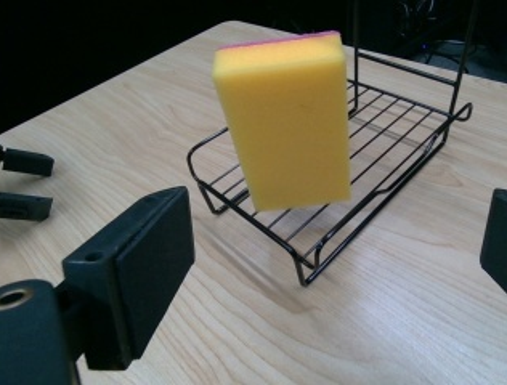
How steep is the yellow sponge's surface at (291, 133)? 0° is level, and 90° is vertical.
88°

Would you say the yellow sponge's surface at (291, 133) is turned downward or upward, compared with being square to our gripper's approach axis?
Downward

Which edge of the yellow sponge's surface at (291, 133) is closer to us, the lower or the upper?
The upper edge

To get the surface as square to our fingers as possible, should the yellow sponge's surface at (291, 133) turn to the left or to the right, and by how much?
Turn it 5° to the left

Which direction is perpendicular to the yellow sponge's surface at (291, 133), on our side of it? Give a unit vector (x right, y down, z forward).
(-0.04, 0.70, -0.72)

